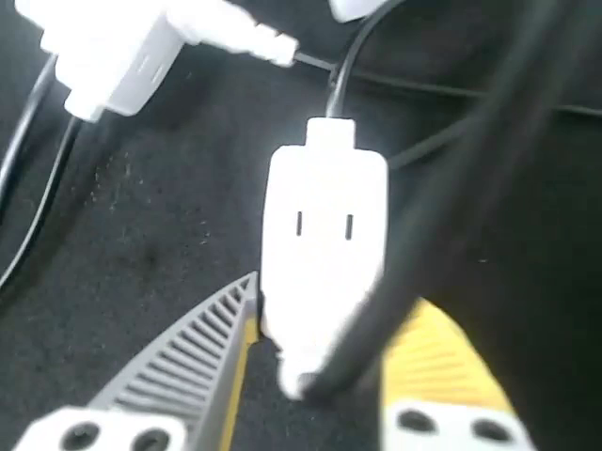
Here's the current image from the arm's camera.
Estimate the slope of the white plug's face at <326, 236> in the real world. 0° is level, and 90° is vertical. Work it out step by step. Normal (right, down, forward): (-0.11, -0.10, -0.99)
Up: (-0.05, 0.05, -1.00)
Result: 9°.
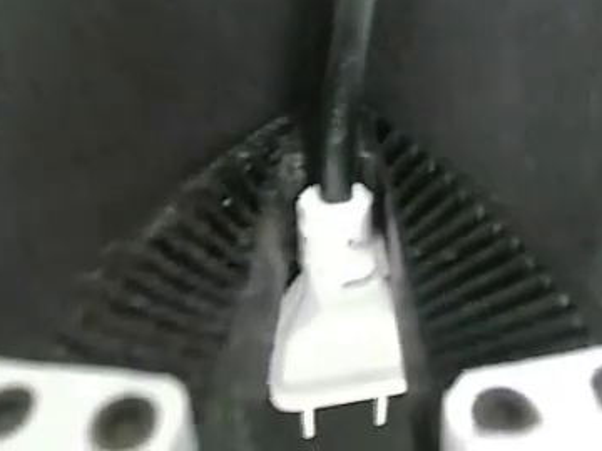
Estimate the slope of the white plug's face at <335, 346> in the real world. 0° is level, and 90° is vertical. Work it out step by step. Normal (right, down, forward): (-0.12, 0.26, -0.96)
Up: (-0.05, 0.58, -0.81)
Result: 20°.
